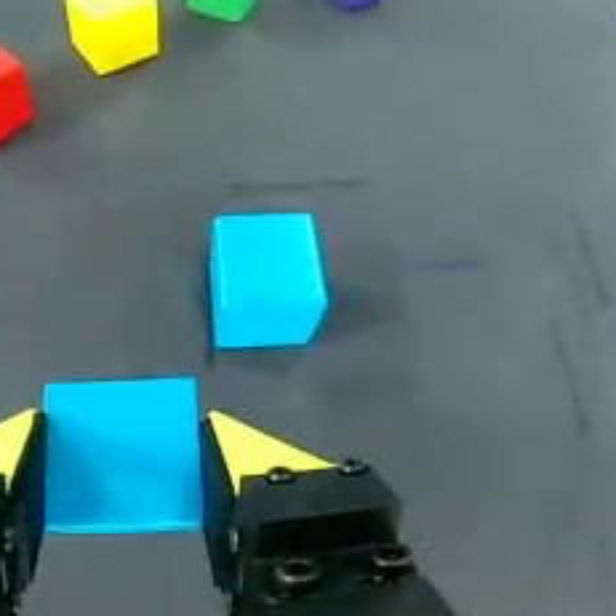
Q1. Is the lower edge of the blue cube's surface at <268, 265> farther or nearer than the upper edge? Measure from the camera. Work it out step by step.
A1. Normal (right, down, forward): [0.20, -0.39, -0.90]
Result: Nearer

